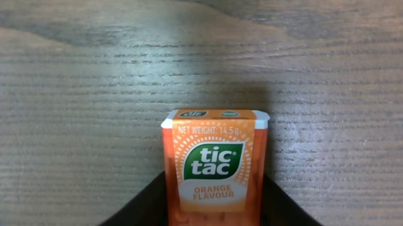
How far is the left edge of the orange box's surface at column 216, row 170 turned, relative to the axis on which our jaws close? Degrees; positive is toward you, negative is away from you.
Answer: 3
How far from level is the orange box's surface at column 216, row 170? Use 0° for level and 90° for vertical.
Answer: 2 deg
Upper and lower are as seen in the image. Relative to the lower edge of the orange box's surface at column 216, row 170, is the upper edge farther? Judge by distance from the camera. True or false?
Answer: false
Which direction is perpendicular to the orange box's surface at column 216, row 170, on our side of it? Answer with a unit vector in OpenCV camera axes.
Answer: [-0.05, 0.21, -0.98]
